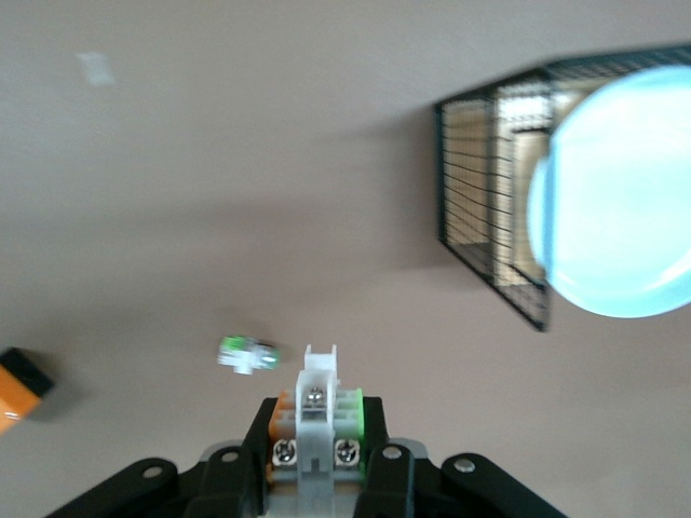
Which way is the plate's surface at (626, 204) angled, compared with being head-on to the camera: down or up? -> down
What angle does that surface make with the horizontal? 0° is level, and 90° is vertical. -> 3°
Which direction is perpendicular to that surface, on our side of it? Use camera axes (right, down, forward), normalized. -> x=0.03, y=0.34, z=-0.94
